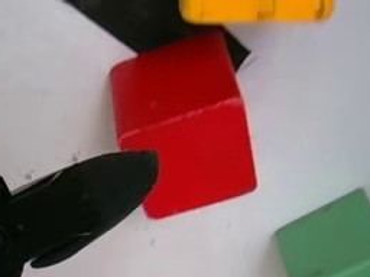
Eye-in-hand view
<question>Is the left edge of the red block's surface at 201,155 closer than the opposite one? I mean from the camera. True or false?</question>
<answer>true</answer>
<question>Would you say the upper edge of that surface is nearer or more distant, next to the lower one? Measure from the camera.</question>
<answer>nearer</answer>
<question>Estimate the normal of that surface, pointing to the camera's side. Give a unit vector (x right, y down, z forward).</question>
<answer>[0.12, 0.56, -0.82]</answer>
